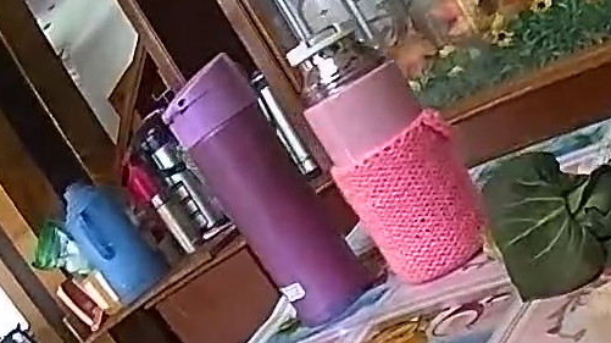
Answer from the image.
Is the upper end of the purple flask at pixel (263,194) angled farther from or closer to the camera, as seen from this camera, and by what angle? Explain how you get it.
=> Ends: upper (191,74); lower (339,314)
Axis, lower to upper (right, down, forward): [-0.52, -0.85, -0.07]
Result: Closer to the camera by 4°.
